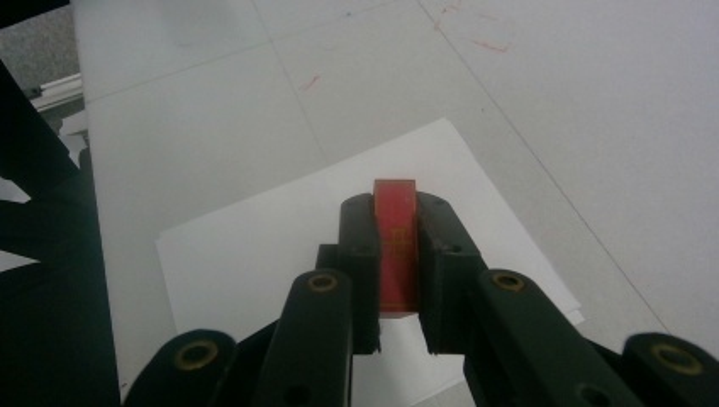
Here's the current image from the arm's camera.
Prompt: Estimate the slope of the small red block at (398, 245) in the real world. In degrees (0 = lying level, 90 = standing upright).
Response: 3°.

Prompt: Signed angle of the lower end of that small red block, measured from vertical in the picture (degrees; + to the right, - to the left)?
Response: 3

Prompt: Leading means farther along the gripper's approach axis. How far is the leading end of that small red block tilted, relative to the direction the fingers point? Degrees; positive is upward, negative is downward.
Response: 50

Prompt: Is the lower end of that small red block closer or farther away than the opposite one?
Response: Closer.

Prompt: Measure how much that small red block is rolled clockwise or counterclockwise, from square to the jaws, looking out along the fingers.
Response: 1° CCW.

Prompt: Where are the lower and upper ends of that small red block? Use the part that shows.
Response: (401, 314) and (395, 179)

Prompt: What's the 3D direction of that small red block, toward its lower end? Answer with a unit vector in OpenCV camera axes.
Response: (0.01, 0.93, -0.37)

